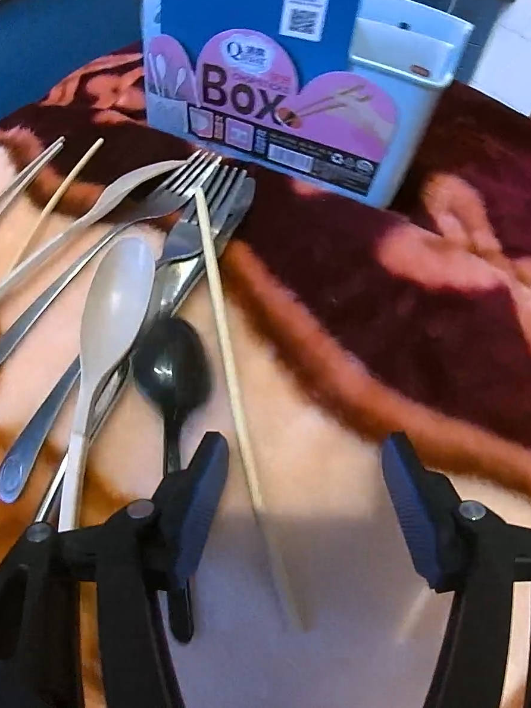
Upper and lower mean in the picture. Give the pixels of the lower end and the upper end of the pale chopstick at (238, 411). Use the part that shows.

(296, 631) and (200, 185)

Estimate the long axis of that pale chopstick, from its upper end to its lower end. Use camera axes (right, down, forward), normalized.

(0.21, 0.91, -0.34)

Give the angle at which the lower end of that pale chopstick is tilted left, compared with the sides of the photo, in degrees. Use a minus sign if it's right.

-12

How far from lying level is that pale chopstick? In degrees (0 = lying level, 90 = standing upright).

4°

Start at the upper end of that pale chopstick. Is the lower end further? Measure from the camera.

No

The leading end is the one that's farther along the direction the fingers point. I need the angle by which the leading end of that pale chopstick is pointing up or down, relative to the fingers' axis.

55° up

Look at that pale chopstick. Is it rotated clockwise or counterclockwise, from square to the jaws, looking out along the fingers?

Counterclockwise

